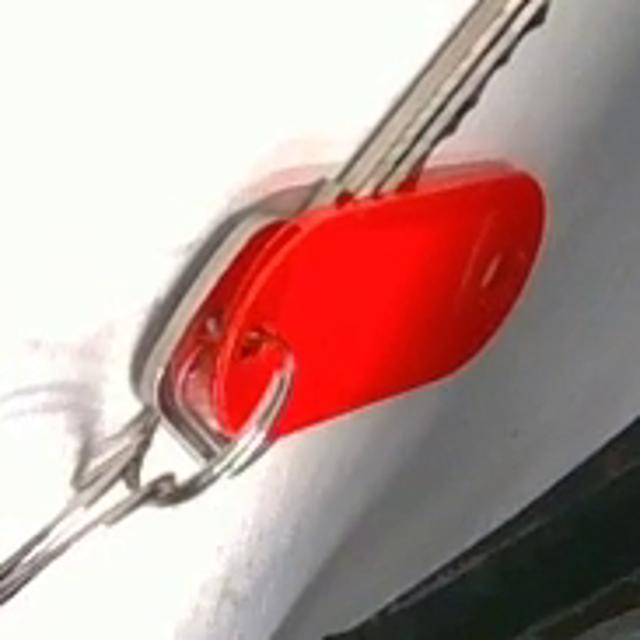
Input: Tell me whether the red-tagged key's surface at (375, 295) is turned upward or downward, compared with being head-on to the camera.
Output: down
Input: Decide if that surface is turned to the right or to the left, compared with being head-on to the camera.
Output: right
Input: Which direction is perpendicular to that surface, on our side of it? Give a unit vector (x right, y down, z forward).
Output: x=0.73, y=0.43, z=-0.53
